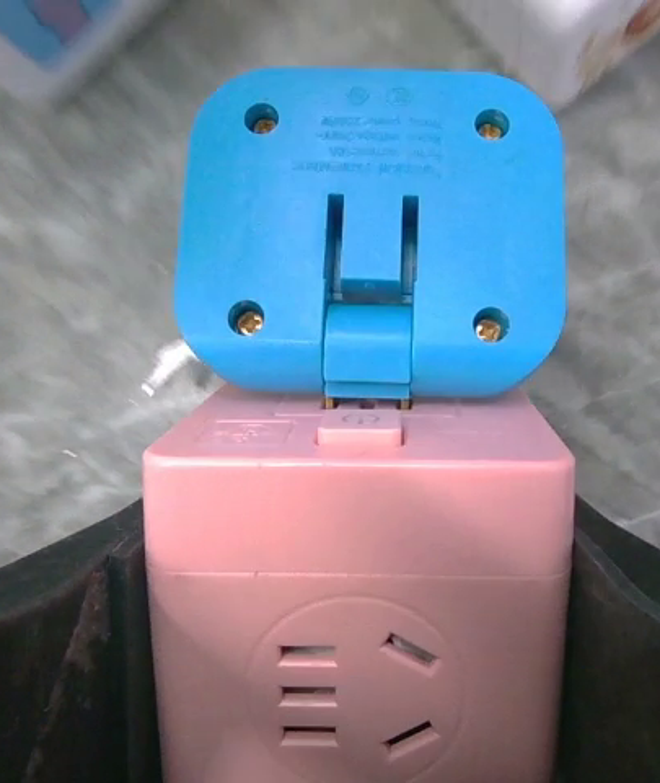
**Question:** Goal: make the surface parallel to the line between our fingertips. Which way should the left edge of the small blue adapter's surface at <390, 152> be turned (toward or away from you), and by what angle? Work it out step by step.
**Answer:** Normal (right, down, forward): x=-0.10, y=-0.18, z=-0.98
Line between the fingertips: x=0.99, y=0.00, z=-0.10
Result: 0°

